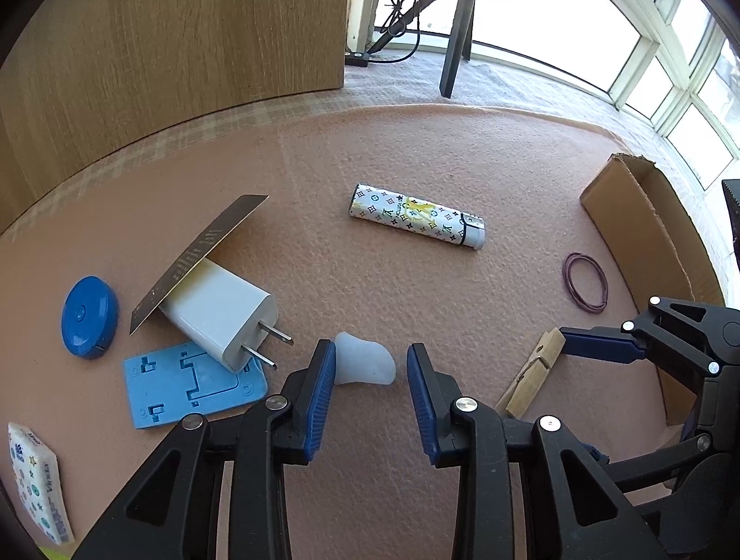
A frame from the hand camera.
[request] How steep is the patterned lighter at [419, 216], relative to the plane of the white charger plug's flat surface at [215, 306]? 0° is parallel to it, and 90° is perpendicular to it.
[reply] 4°
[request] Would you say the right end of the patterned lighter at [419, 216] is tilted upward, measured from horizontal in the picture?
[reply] No
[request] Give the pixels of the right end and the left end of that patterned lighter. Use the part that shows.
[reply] [485, 237] and [352, 197]
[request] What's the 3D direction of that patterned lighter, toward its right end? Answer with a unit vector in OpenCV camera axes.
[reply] x=0.96, y=0.27, z=0.01
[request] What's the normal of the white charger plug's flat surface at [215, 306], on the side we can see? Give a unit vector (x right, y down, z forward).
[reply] x=0.10, y=-0.57, z=-0.81
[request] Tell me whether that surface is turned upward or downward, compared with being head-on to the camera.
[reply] Up
